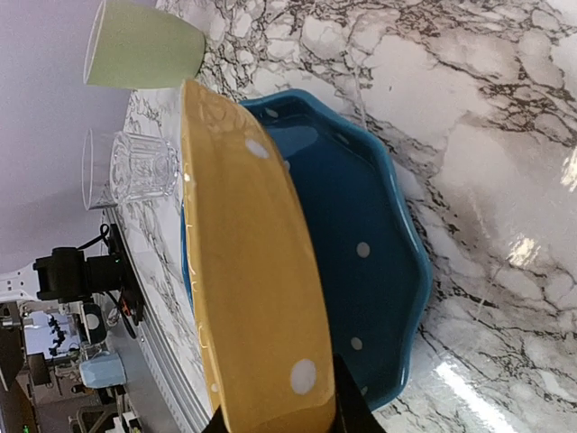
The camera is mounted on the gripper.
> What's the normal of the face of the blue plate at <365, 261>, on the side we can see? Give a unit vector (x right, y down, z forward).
x=-0.74, y=0.05, z=-0.67
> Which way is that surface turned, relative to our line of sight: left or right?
left
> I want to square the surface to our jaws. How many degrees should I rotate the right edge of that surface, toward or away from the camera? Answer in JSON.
{"turn": "away", "degrees": 49}
